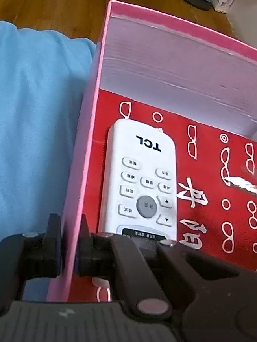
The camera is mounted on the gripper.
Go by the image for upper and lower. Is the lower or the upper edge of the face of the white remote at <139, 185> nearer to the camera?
Lower.

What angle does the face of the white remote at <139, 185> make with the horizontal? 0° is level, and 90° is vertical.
4 deg.

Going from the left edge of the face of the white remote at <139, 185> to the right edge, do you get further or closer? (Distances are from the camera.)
Further.

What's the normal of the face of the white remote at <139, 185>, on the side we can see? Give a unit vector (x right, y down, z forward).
[0.43, -0.38, -0.82]

